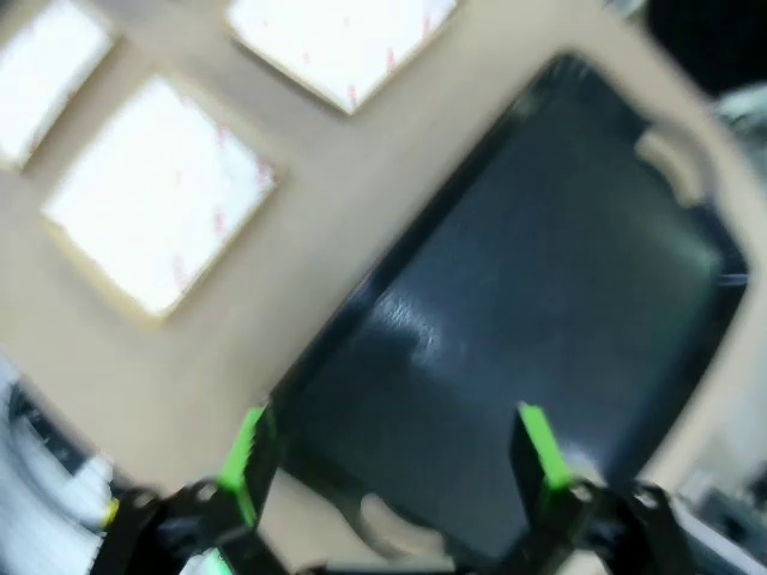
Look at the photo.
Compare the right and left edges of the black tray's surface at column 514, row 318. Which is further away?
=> Right
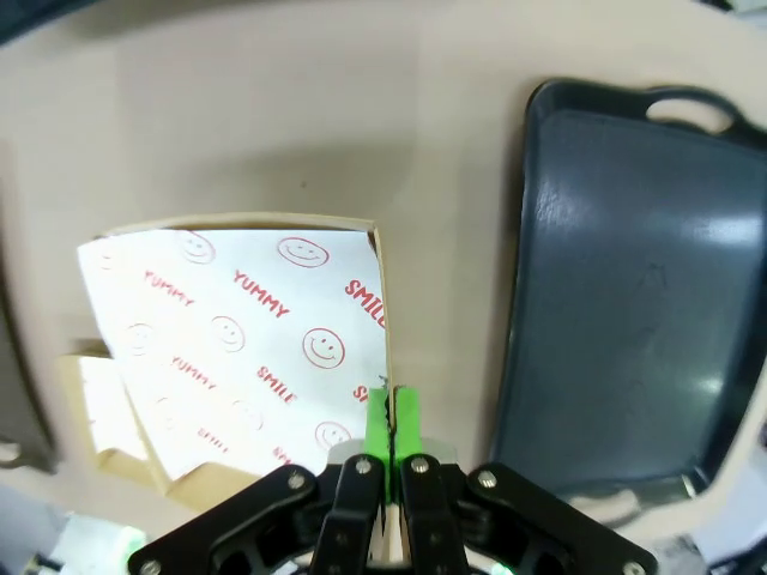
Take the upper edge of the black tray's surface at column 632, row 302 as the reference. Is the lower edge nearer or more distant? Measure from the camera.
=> More distant
